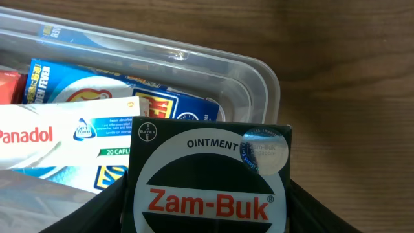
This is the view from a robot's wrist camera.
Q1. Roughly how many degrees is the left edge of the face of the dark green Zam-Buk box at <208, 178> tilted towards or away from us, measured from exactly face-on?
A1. away by 1°

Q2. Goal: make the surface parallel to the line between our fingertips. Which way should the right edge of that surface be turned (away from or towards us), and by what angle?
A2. turn it away from us by 2°

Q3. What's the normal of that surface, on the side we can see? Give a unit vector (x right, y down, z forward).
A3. x=-0.03, y=-0.14, z=-0.99

